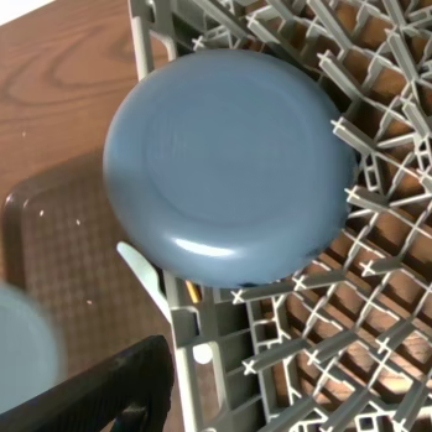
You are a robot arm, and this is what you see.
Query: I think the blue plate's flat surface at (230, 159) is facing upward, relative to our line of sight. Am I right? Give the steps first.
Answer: Normal (right, down, forward): [-0.24, -0.17, -0.95]
Result: Yep
